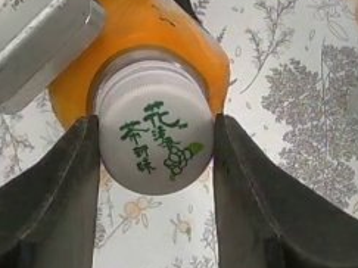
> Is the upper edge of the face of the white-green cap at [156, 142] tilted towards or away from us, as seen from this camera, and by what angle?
towards us by 29 degrees
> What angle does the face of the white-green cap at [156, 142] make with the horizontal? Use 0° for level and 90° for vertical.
32 degrees
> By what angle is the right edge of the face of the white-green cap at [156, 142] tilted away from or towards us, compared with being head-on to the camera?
away from us by 8 degrees
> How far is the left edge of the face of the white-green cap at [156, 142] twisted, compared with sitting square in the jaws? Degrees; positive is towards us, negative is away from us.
8
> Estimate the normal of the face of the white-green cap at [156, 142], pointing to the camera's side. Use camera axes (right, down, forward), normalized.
[0.16, 0.47, -0.87]
